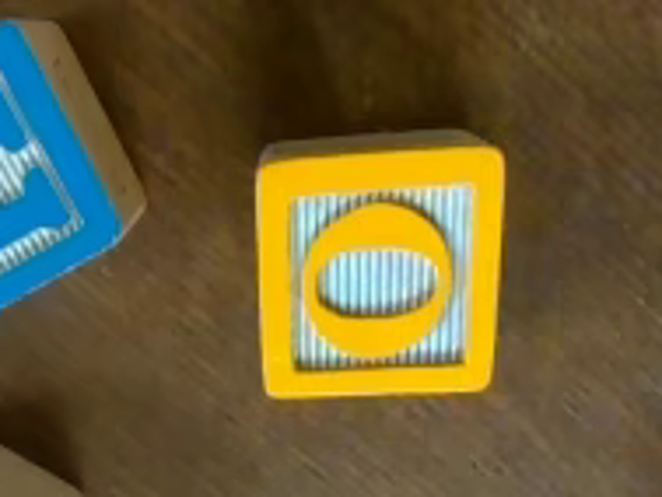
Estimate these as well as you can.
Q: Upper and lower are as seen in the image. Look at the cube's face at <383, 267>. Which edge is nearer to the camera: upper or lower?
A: Upper
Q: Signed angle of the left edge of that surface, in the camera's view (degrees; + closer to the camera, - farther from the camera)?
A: 4
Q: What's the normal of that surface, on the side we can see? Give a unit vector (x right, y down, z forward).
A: [0.04, 0.16, -0.99]
